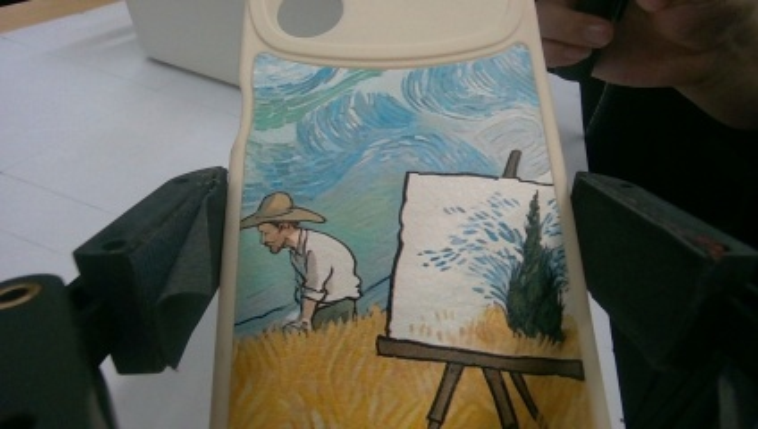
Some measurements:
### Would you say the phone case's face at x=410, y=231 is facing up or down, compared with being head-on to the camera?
Up.

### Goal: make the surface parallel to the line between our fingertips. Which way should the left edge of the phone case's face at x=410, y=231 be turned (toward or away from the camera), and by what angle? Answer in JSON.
{"turn": "toward", "degrees": 1}

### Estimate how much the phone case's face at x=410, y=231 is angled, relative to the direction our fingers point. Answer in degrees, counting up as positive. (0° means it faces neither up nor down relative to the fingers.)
35

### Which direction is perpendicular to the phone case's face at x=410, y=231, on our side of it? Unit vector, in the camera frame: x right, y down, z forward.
[-0.02, -0.30, -0.95]

